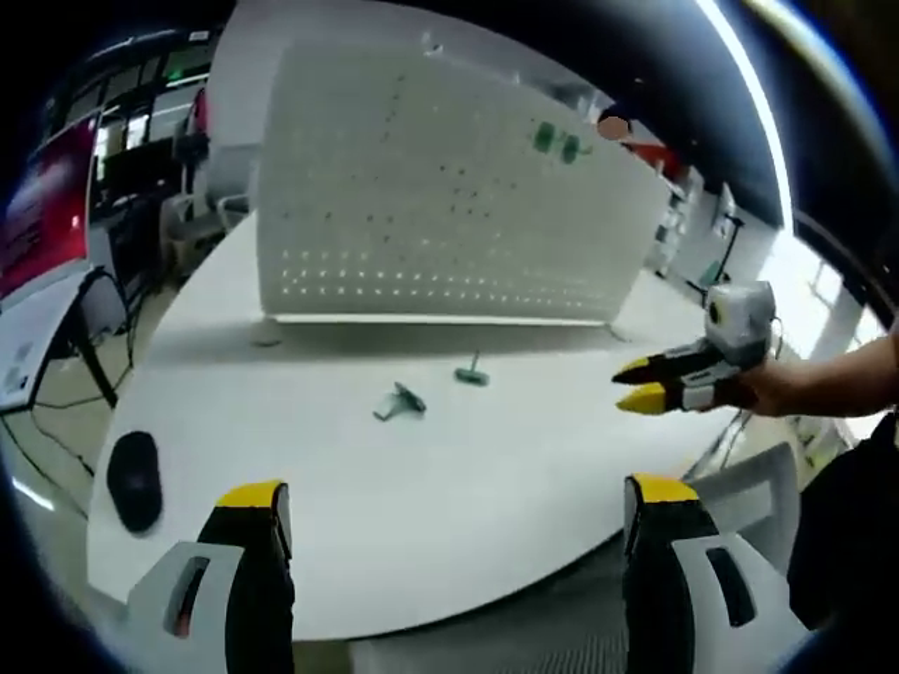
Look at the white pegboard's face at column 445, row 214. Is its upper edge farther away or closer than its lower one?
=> Closer
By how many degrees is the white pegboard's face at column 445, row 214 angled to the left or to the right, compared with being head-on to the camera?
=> 19° right
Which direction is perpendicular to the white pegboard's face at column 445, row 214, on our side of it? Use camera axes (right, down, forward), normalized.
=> x=0.33, y=0.60, z=-0.73
